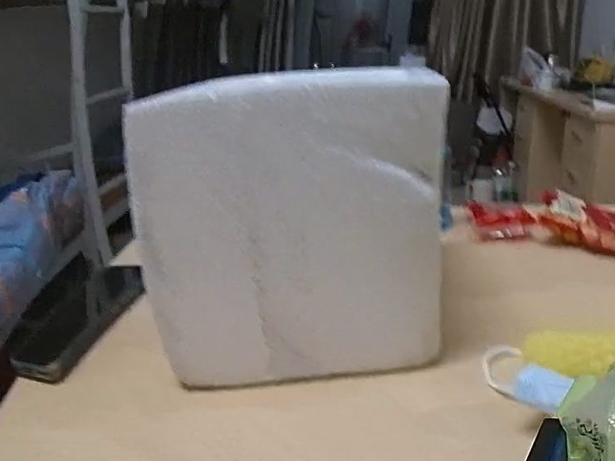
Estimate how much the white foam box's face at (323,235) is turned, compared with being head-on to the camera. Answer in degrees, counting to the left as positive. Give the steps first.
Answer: Normal (right, down, forward): (-0.12, 0.34, -0.93)
Result: 5
